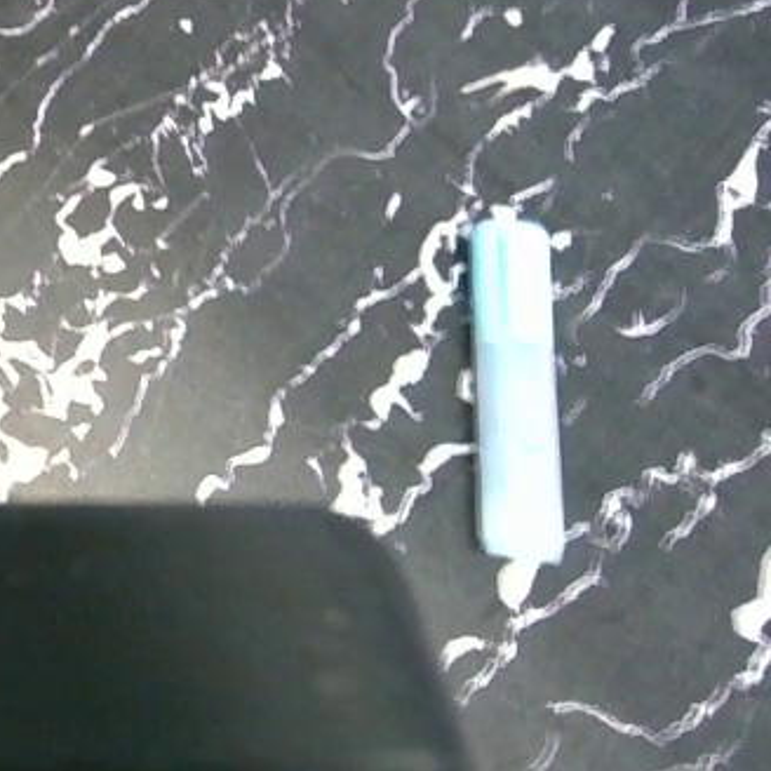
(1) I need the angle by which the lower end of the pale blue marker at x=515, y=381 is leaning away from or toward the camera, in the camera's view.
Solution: 7 deg toward the camera
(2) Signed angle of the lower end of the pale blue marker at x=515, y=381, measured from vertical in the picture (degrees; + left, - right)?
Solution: -3
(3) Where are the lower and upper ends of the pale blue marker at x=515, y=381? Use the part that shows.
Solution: x=525, y=560 and x=505, y=210
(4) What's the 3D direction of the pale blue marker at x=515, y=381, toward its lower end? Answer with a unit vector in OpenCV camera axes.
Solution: (-0.01, 0.99, -0.12)
